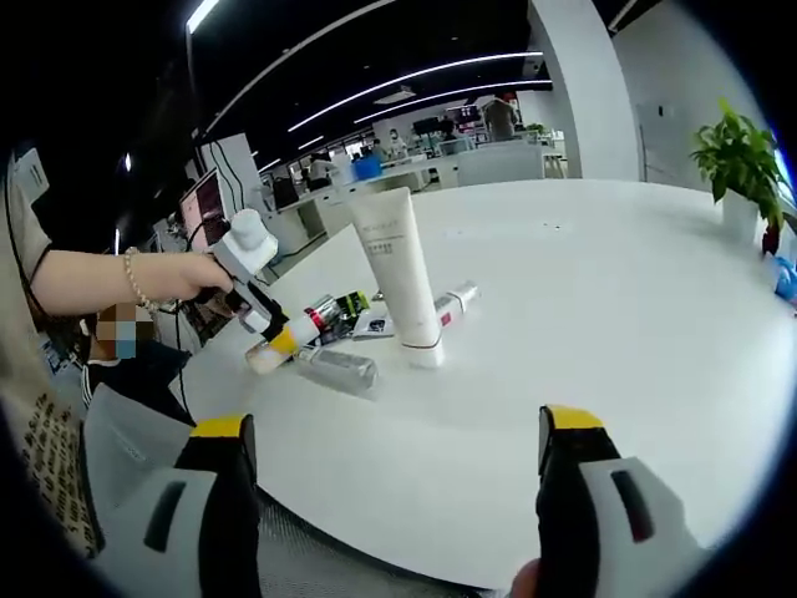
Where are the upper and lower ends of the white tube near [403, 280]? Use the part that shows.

[374, 192] and [431, 368]

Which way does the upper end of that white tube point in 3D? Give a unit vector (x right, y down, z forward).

x=-0.29, y=-0.85, z=-0.44

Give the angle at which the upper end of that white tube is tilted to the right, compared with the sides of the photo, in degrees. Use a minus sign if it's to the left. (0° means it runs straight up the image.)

-18

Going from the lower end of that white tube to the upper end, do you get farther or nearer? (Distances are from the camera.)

nearer

